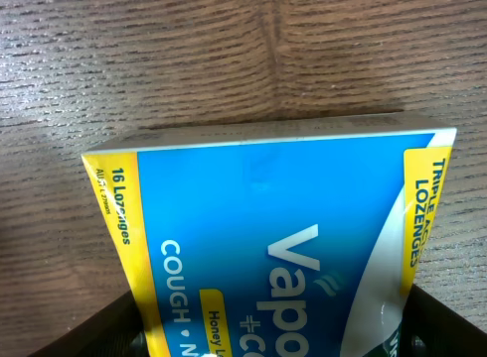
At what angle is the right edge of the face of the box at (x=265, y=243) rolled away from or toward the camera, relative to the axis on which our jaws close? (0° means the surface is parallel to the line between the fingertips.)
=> 1° away from the camera
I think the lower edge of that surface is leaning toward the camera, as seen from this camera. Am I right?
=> no
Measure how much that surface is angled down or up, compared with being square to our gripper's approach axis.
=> 7° up
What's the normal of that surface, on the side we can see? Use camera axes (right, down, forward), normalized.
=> x=-0.12, y=0.30, z=-0.95
